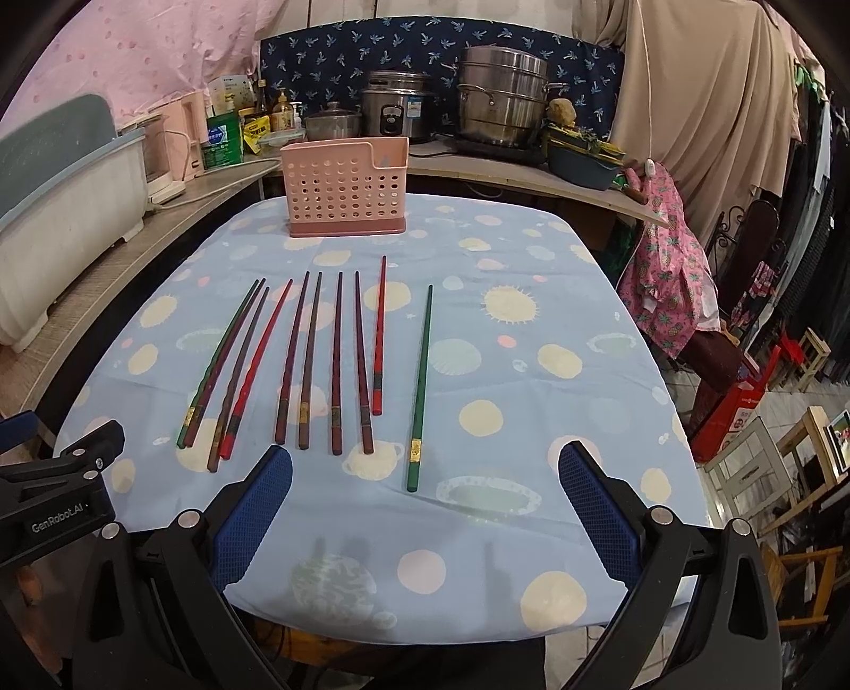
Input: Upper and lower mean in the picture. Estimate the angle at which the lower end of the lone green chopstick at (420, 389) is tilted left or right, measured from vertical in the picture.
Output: left by 5°
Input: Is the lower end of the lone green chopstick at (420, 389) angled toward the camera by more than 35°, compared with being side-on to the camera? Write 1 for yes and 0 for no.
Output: 1
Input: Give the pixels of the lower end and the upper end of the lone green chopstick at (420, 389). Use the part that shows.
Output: (411, 492) and (430, 285)
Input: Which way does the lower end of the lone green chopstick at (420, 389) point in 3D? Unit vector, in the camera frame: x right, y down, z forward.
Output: [-0.07, 0.68, -0.73]
